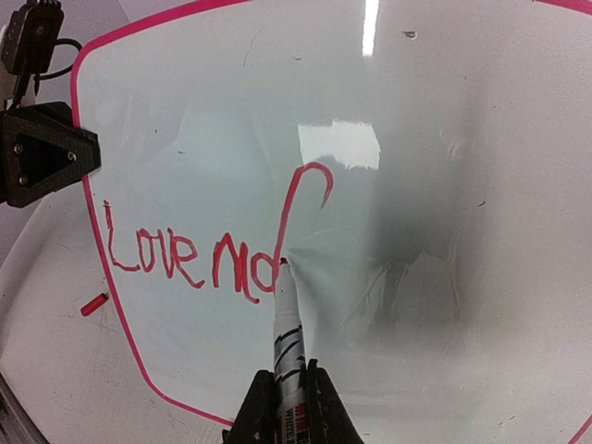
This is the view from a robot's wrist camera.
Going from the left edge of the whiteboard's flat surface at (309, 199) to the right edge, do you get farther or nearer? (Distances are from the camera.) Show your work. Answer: Normal (right, down, forward): [-0.30, 0.35, -0.89]
Result: nearer
